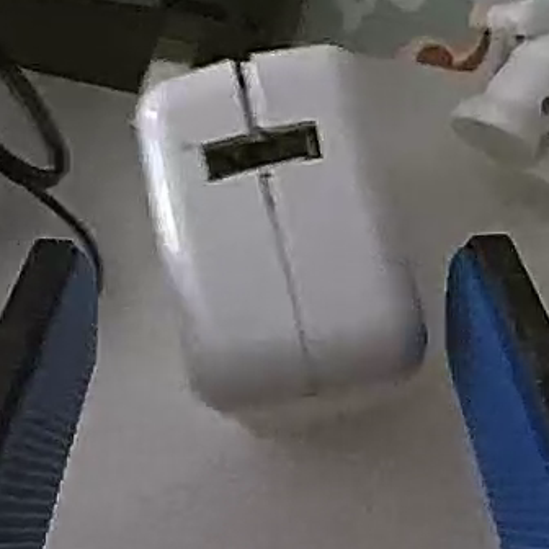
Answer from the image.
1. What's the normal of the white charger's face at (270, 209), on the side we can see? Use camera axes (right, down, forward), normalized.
(-0.06, -0.24, -0.97)
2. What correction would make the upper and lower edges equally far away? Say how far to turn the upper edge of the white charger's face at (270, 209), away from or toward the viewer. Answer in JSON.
{"turn": "toward", "degrees": 18}
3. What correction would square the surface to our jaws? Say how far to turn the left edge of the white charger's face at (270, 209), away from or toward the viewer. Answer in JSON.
{"turn": "toward", "degrees": 4}
